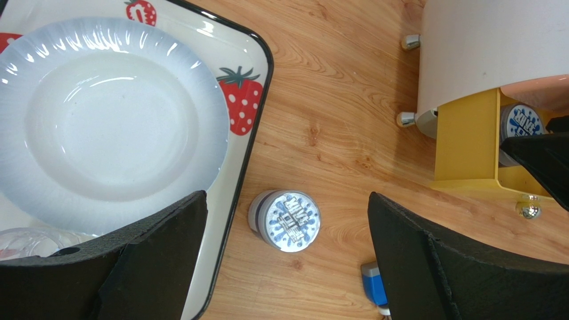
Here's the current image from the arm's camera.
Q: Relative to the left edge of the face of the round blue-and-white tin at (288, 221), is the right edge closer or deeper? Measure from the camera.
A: Deeper
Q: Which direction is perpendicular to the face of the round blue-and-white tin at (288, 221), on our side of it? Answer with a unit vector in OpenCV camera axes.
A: x=0.33, y=-0.10, z=-0.94
